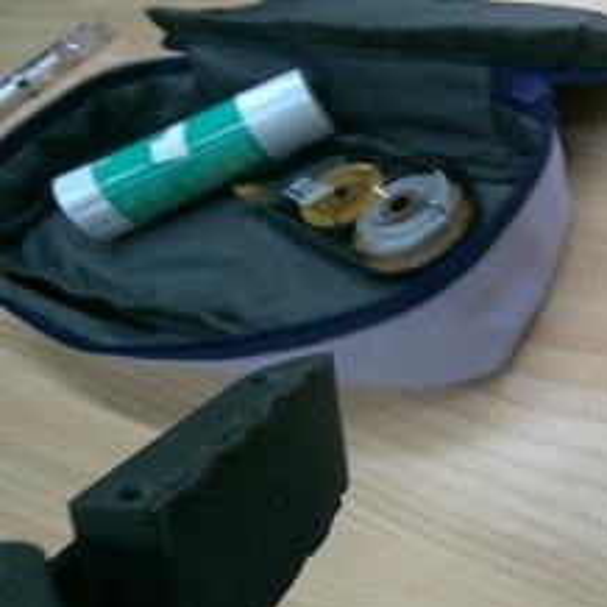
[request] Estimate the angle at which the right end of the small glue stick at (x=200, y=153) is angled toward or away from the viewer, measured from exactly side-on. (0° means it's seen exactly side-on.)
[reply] toward by 17°
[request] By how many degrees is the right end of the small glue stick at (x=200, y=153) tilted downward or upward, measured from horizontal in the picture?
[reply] up by 24°
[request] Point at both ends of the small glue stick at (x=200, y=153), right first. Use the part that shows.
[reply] (x=317, y=100) and (x=65, y=213)
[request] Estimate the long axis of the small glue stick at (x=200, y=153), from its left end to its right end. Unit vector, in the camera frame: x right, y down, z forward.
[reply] (0.85, -0.45, -0.28)
